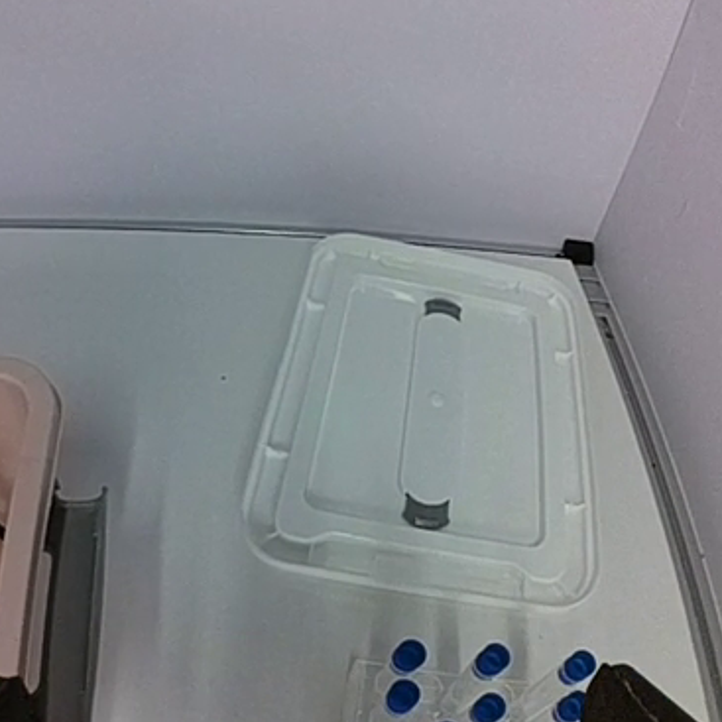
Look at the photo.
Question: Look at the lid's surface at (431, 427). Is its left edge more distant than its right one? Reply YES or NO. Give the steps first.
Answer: Normal (right, down, forward): x=0.13, y=-0.67, z=-0.73
Result: NO

